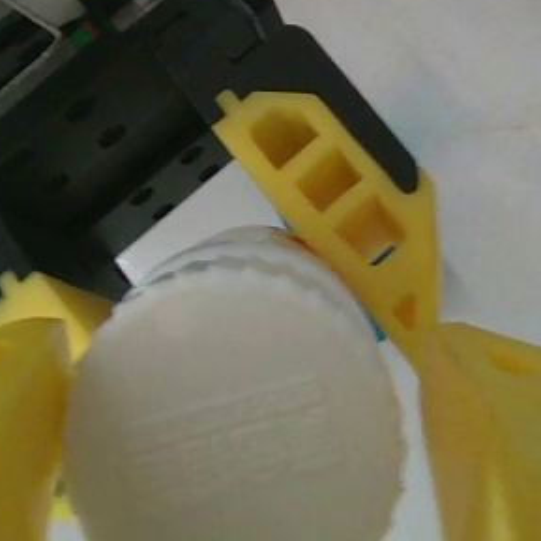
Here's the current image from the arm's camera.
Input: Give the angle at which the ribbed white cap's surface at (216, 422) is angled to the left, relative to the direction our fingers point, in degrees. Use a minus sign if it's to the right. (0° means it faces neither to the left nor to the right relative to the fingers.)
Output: 1
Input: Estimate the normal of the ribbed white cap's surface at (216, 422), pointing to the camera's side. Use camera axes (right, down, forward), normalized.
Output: x=0.03, y=0.04, z=-1.00
